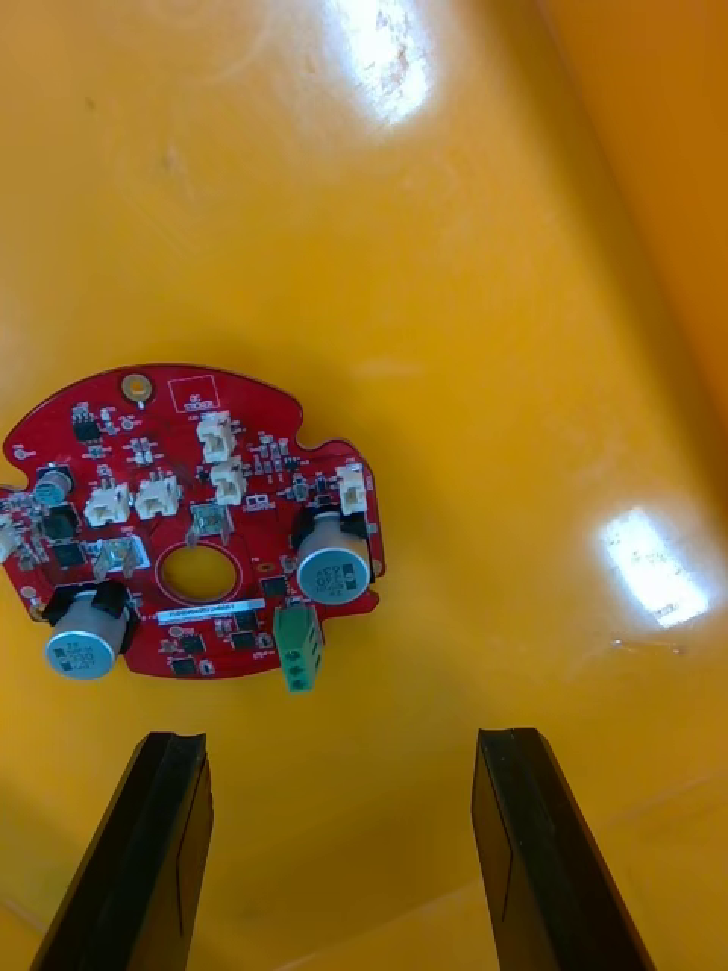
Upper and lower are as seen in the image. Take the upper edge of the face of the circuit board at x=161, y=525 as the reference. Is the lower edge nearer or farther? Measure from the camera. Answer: farther
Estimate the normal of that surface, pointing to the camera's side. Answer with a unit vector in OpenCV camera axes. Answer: x=0.08, y=0.52, z=-0.85
